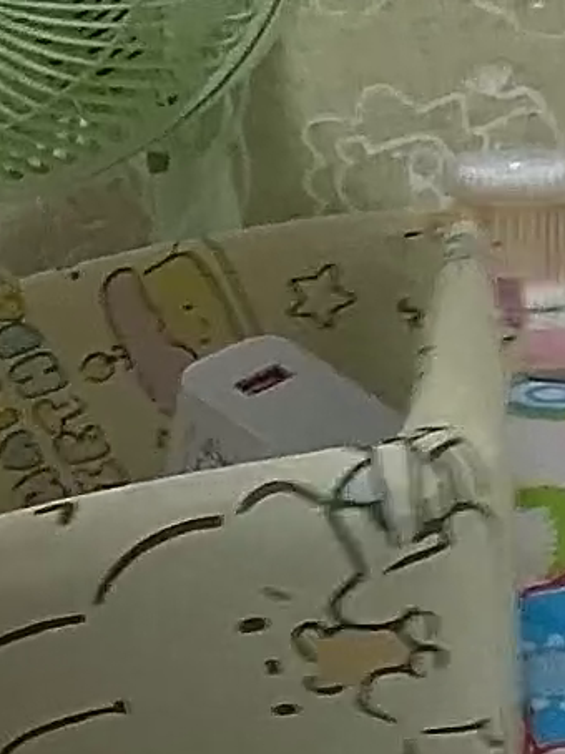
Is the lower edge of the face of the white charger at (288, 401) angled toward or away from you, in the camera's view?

toward me

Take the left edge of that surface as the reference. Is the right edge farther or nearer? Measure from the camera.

farther

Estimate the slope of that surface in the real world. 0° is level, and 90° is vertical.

26 deg

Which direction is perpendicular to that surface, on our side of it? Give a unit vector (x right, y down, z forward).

[0.14, -0.79, -0.60]

